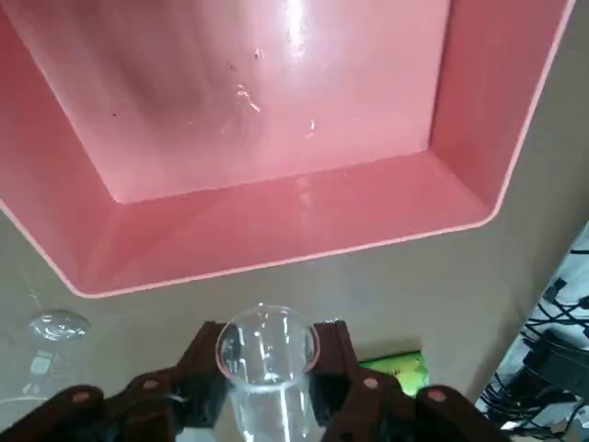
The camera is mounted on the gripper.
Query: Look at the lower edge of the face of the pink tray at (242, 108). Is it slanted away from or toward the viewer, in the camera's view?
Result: Away
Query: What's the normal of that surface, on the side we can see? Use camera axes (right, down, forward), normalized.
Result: [0.16, 0.65, -0.75]
